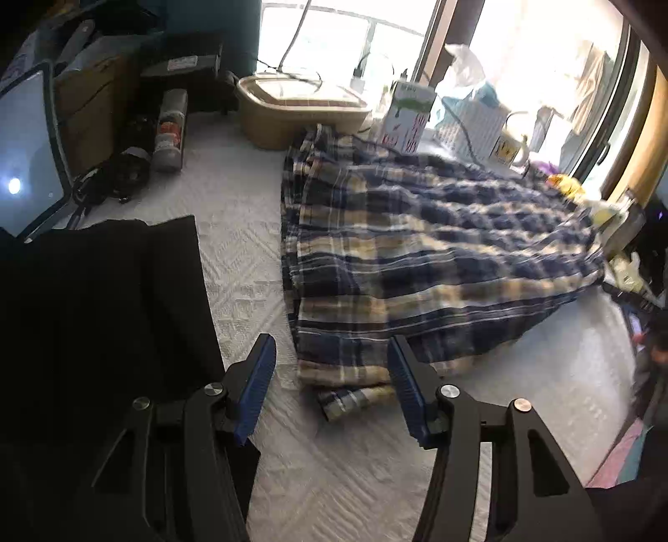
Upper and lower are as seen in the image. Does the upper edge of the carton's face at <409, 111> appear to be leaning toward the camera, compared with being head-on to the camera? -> Yes.
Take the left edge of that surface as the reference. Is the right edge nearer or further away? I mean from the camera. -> Further away.
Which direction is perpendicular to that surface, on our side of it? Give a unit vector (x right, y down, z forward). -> x=0.22, y=0.76, z=-0.61
